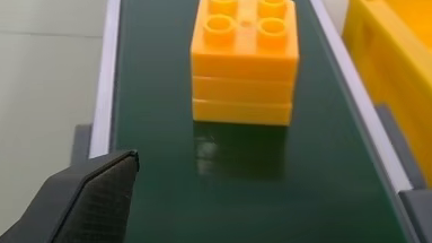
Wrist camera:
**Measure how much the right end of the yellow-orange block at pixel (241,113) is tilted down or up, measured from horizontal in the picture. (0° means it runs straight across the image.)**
down by 3 deg

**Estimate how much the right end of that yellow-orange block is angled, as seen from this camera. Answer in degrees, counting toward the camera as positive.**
2

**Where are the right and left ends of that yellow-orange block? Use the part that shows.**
(291,116) and (191,110)

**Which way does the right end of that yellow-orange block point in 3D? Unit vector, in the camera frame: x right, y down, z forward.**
[0.99, 0.06, -0.08]

